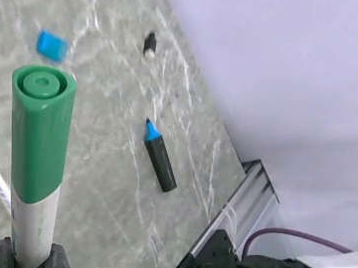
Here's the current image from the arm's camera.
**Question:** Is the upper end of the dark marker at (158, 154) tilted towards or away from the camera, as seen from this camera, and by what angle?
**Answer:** 6 deg towards the camera

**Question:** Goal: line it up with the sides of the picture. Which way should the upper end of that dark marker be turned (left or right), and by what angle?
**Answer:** turn it 18 deg right

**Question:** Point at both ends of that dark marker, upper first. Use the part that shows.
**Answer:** (147, 118) and (170, 191)

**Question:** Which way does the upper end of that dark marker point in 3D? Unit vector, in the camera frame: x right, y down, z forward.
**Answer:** x=-0.30, y=-0.95, z=-0.07

